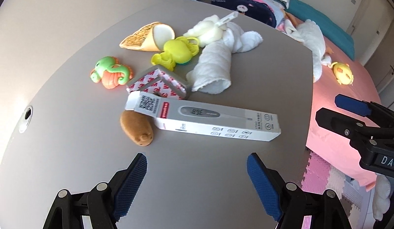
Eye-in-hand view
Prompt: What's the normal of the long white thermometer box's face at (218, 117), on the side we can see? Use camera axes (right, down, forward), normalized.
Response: x=0.06, y=-0.45, z=-0.89

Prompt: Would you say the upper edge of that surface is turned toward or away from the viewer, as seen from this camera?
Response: away

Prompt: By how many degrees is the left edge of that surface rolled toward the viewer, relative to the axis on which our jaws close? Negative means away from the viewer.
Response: 3

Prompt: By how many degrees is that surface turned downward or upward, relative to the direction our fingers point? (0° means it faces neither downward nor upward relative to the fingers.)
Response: up by 40 degrees

